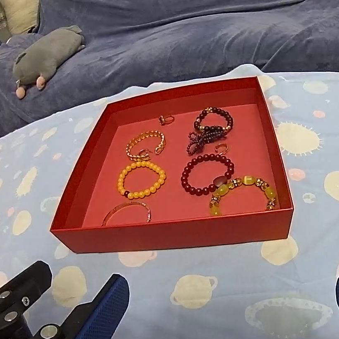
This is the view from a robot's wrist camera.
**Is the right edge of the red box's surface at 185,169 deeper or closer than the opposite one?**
Closer

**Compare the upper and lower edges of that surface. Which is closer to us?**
Lower

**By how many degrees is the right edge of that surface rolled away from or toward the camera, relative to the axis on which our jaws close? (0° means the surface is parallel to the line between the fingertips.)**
6 degrees toward

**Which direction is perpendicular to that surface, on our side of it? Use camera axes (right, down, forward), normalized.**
(-0.29, -0.68, -0.67)

